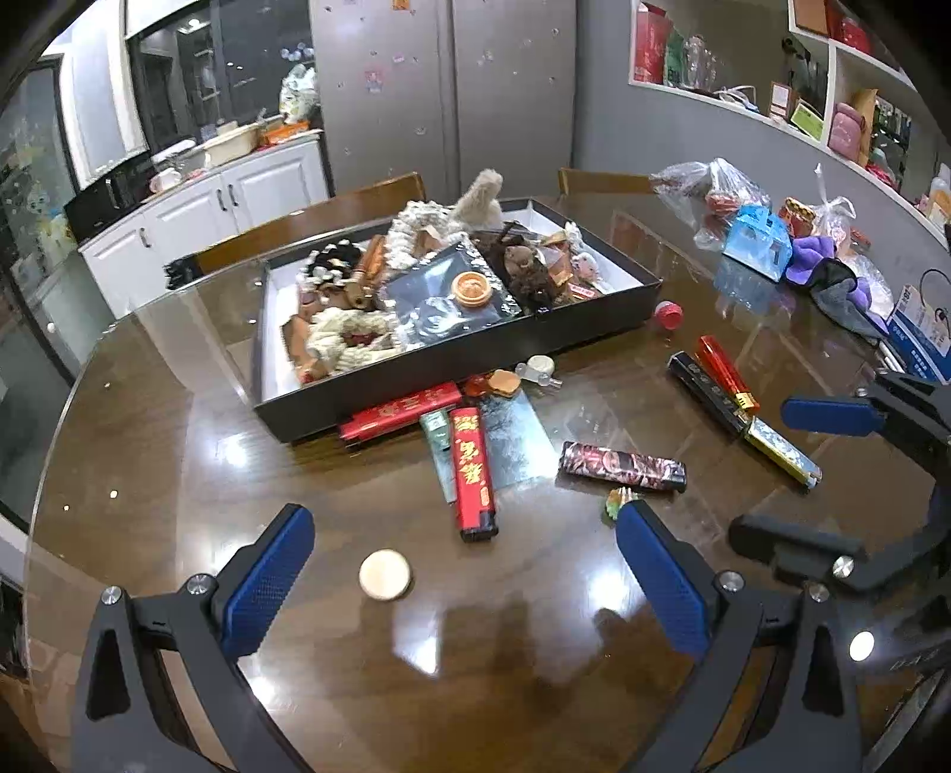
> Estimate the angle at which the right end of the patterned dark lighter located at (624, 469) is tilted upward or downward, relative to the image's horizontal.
downward by 11 degrees
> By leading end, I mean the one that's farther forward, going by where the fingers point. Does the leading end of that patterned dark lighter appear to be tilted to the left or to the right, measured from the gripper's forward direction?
to the left
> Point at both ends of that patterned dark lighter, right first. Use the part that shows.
(687, 480) and (560, 456)
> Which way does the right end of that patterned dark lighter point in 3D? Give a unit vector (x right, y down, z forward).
(0.97, 0.19, -0.18)
